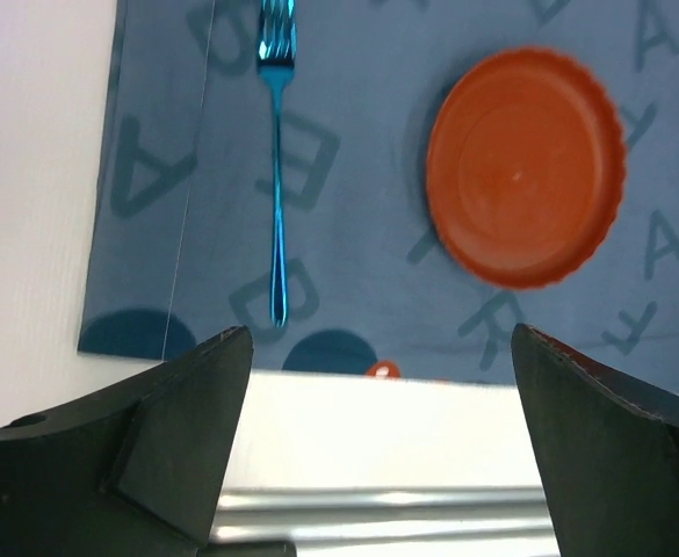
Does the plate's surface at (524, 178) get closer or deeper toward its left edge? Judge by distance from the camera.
closer
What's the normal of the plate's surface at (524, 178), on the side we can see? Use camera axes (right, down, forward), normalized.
(0.20, 0.15, -0.97)
